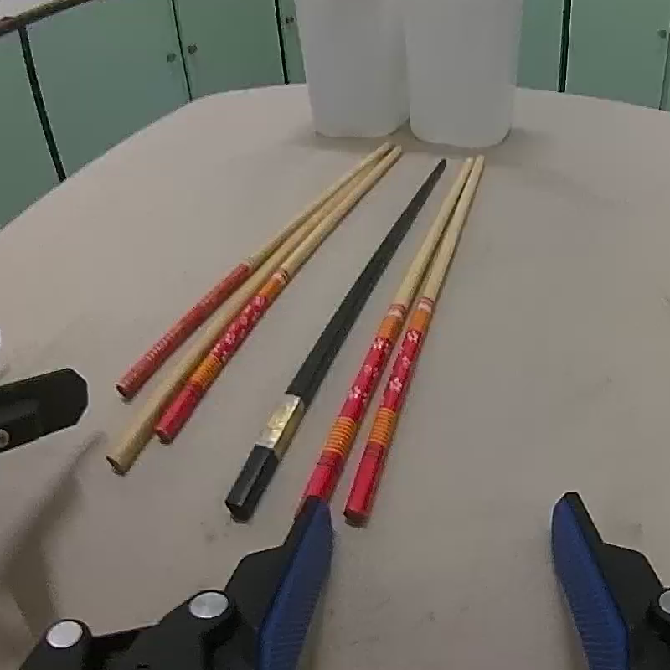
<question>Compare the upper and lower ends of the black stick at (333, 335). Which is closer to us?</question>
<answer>lower</answer>
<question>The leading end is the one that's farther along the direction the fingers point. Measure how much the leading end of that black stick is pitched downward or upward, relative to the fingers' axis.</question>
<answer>up by 29 degrees</answer>
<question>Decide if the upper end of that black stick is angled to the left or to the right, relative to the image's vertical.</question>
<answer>right</answer>
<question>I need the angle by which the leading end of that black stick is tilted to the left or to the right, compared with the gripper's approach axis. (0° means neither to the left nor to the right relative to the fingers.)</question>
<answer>right by 15 degrees</answer>
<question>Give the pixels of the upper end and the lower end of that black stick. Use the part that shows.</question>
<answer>(445, 159) and (232, 517)</answer>
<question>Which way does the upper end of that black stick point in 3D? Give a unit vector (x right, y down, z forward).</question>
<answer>x=0.37, y=-0.62, z=0.69</answer>
